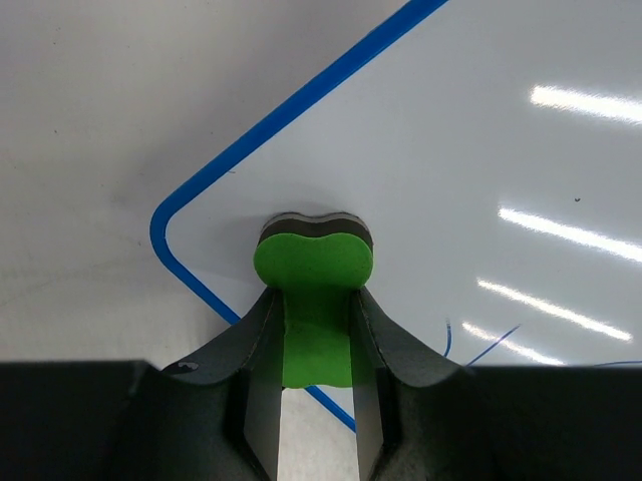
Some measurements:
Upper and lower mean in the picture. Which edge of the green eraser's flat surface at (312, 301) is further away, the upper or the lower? lower
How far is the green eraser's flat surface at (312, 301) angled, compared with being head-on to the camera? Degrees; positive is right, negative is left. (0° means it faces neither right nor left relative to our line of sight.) -2
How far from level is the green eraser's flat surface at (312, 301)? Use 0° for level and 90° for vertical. 31 degrees
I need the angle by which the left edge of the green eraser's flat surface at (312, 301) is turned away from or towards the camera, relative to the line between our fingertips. 0 degrees
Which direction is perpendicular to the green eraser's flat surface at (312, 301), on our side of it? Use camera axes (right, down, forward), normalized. (-0.02, 0.43, -0.90)
